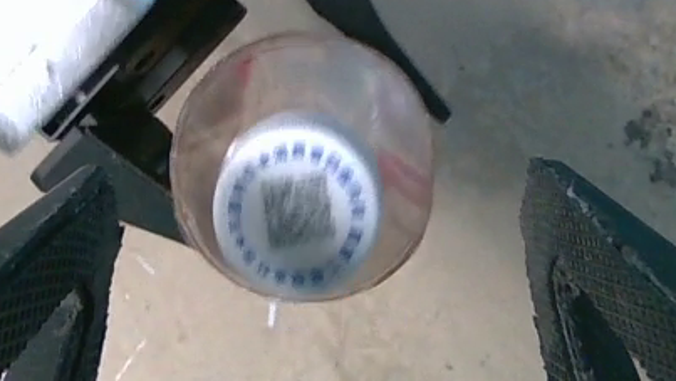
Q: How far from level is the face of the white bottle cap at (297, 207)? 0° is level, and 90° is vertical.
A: 30 degrees.
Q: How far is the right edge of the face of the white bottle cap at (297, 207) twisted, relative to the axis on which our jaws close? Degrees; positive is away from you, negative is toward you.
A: 0
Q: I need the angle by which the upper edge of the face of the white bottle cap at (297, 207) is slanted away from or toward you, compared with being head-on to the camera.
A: 15 degrees toward.
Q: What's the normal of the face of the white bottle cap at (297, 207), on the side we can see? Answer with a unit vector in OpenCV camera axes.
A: [0.03, 0.24, -0.97]
